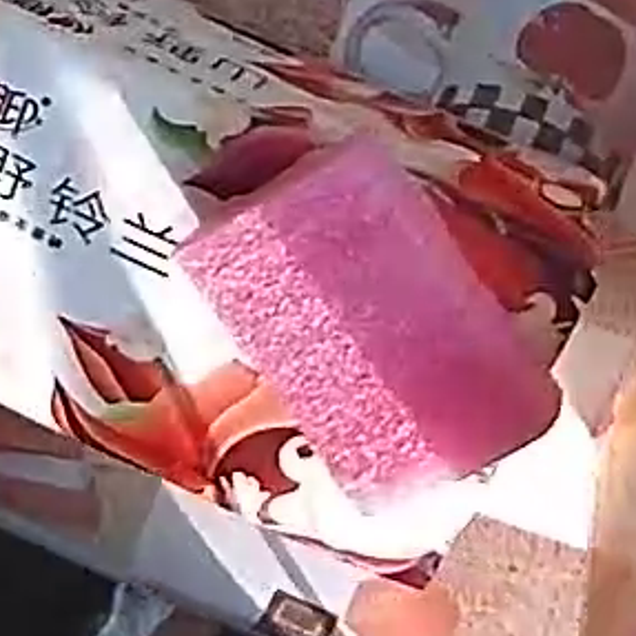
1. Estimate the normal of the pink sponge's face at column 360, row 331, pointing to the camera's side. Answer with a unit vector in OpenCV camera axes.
(-0.19, 0.37, -0.91)
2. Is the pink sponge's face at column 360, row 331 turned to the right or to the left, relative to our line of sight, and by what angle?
10° left
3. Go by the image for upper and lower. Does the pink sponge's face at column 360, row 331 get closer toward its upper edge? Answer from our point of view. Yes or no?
Yes
